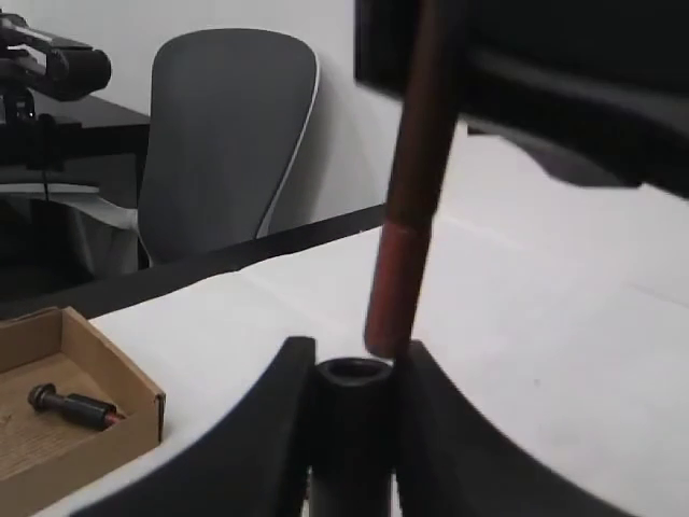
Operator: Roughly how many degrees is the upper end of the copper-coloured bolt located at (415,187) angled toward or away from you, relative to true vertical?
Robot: Toward by 5 degrees
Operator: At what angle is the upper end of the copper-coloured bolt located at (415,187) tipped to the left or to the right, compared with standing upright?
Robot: Right by 1 degree
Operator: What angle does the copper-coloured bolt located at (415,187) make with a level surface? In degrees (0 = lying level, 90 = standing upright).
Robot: 85 degrees
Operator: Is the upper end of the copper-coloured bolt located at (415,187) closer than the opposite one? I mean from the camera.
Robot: Yes
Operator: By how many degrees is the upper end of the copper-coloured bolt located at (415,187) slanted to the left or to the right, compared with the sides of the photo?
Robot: Right by 9 degrees
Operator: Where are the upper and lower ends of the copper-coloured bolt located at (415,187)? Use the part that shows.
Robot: (444,1) and (388,359)
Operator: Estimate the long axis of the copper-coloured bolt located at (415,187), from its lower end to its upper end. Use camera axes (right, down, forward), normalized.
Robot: (0.08, -0.87, -0.49)
